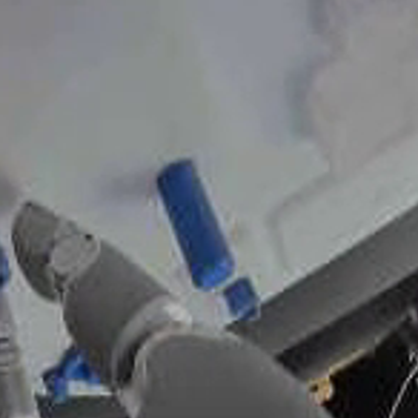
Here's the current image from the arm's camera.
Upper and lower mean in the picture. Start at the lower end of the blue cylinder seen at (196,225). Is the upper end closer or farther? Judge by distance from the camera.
farther
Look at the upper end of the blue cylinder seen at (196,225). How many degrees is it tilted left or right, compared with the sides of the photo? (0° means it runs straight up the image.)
left by 22 degrees
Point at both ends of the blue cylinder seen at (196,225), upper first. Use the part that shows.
(170,165) and (219,285)
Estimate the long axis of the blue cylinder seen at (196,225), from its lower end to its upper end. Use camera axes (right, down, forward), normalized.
x=-0.41, y=-0.76, z=0.50
